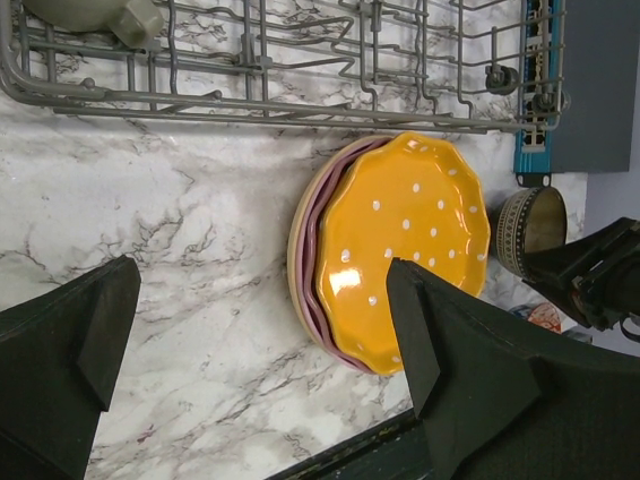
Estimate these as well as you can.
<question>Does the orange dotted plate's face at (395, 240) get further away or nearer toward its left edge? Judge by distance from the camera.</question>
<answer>nearer</answer>
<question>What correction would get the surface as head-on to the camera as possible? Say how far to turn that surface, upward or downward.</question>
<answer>turn it 11 degrees upward</answer>
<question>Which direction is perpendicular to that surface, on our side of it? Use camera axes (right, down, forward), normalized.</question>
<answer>x=0.59, y=0.14, z=-0.79</answer>
